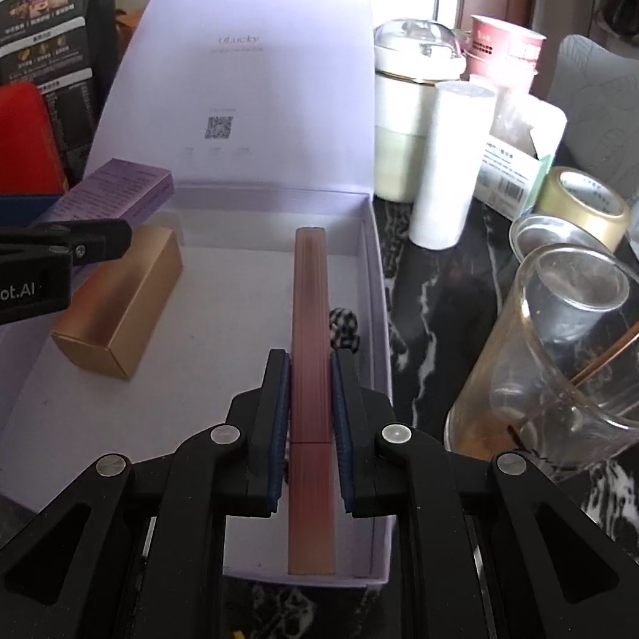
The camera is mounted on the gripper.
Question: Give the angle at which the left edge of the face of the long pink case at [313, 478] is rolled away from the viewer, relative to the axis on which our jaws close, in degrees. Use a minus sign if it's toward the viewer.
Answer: 0

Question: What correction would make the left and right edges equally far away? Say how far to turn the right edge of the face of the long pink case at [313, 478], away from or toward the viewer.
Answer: turn it toward the viewer by 1°

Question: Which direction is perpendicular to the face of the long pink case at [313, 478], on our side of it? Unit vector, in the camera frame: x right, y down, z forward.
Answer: [0.03, -0.51, -0.86]

